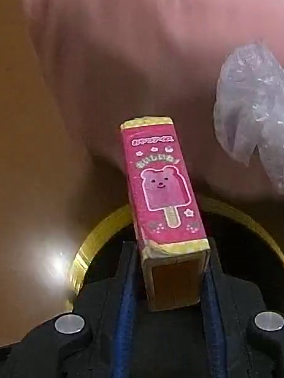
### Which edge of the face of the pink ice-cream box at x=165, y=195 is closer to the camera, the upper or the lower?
lower

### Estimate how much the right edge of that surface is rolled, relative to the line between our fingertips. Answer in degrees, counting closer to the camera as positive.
0

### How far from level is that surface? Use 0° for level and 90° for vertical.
10 degrees

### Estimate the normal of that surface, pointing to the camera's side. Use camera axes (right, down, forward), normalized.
[-0.03, -0.56, -0.83]

